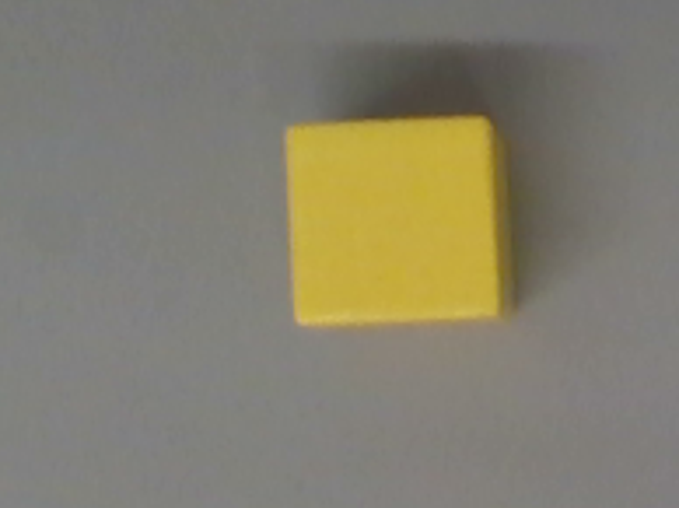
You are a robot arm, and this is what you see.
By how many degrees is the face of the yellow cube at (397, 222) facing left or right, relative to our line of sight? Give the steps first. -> Normal (right, down, forward): x=-0.15, y=-0.03, z=-0.99
Result: Left by 7°
